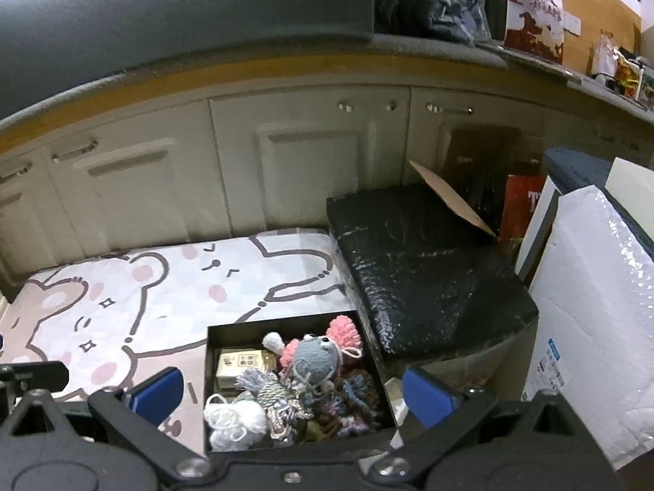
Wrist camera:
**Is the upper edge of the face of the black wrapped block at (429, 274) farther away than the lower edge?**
yes

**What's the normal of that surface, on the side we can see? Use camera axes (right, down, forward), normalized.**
x=-0.07, y=-0.76, z=-0.65

